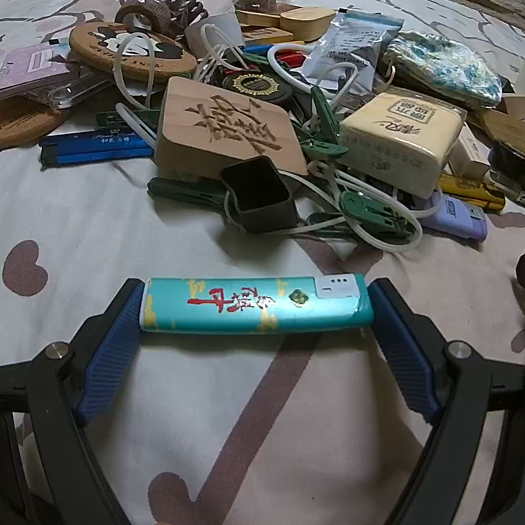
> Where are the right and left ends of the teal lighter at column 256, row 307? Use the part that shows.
column 374, row 299 and column 138, row 305
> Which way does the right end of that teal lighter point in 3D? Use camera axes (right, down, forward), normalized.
[1.00, -0.02, 0.07]
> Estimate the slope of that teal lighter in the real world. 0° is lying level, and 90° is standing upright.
3°.
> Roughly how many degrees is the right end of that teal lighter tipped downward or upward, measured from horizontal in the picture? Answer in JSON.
{"direction": "up", "degrees": 2}
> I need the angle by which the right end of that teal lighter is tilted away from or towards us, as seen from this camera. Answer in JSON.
{"direction": "away", "degrees": 3}
